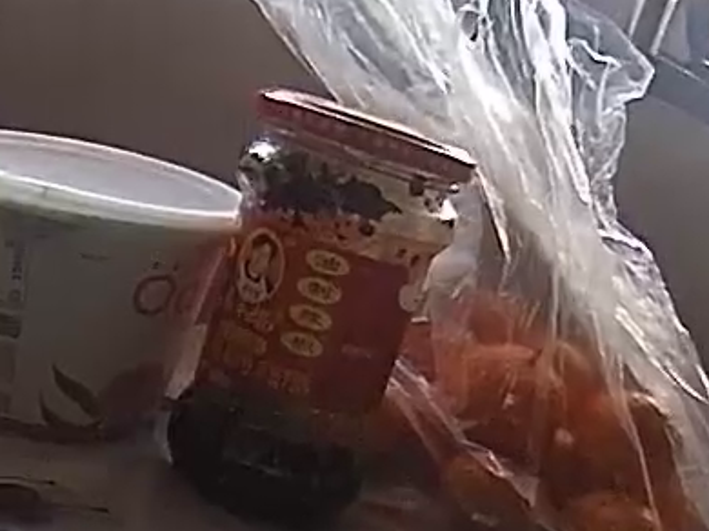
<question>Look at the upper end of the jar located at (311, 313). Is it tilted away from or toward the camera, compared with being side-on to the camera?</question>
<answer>toward</answer>
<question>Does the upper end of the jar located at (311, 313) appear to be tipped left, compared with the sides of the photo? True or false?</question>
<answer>false</answer>
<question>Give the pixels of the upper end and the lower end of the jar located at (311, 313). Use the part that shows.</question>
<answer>(373, 115) and (246, 513)</answer>
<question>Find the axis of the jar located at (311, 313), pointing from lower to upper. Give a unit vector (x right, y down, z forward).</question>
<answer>x=0.32, y=-0.93, z=-0.19</answer>
